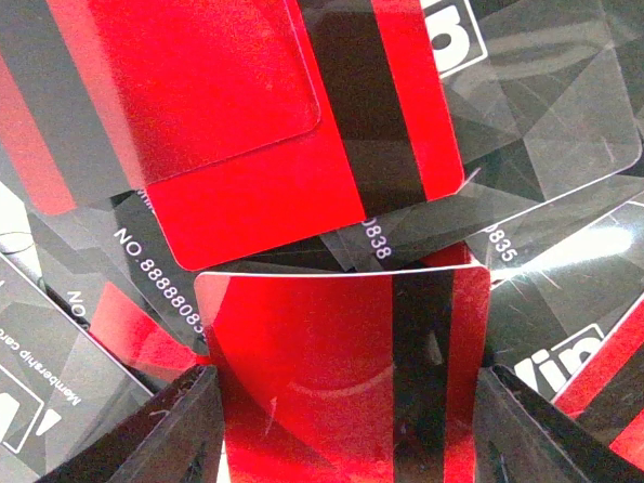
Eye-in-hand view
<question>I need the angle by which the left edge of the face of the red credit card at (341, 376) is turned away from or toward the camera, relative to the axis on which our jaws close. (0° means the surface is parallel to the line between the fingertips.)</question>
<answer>0°</answer>
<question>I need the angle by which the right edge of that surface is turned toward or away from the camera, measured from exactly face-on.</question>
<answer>1° toward the camera</answer>
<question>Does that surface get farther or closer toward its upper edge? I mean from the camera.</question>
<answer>closer</answer>
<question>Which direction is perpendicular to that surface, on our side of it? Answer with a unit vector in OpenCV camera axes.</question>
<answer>x=-0.06, y=0.35, z=-0.94</answer>
